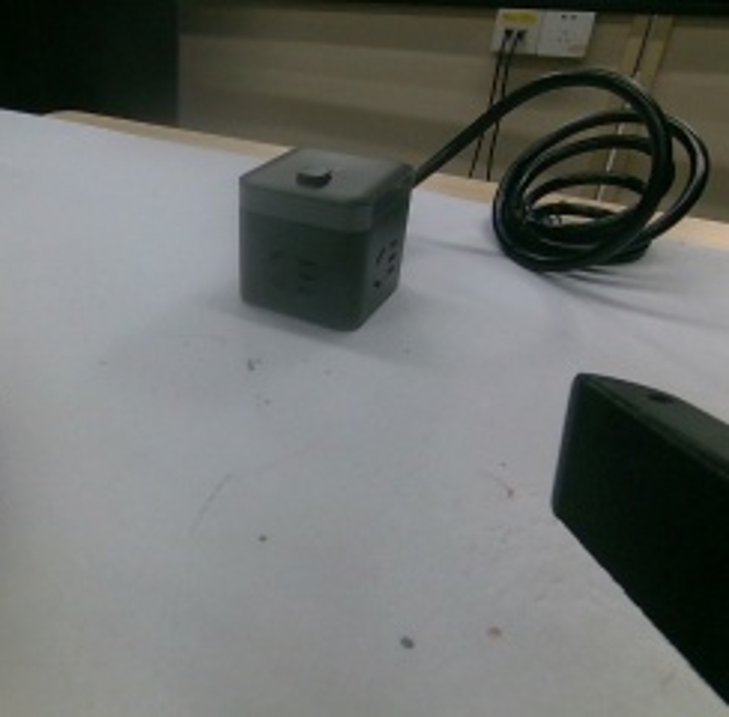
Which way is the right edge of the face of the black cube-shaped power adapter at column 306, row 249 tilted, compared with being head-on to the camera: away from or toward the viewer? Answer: Toward
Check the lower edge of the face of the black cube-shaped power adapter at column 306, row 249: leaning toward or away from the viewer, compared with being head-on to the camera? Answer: Away
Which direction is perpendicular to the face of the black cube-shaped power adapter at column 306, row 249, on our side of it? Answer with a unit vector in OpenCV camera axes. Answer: [-0.37, 0.47, -0.80]
